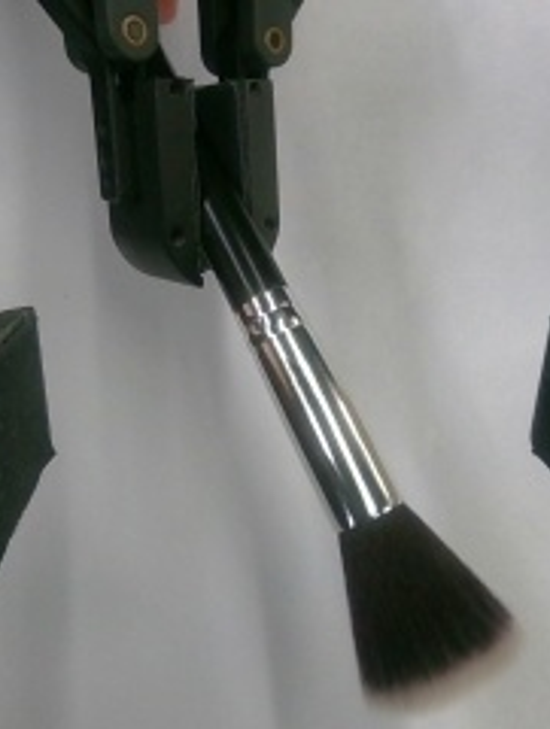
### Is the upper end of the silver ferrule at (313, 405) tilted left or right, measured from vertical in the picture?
Left.

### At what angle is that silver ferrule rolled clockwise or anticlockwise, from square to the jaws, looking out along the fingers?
Anticlockwise by 29°.

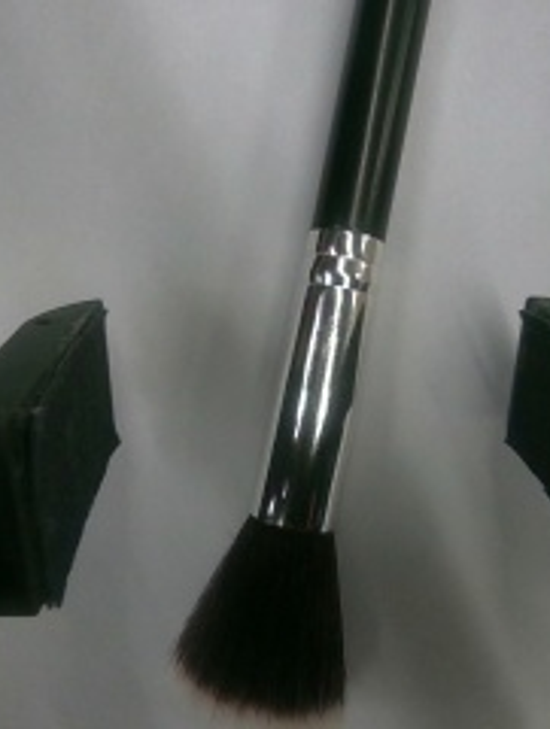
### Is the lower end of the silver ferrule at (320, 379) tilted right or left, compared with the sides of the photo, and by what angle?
Left by 10°.

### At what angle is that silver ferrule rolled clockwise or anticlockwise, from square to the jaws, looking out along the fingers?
Clockwise by 11°.

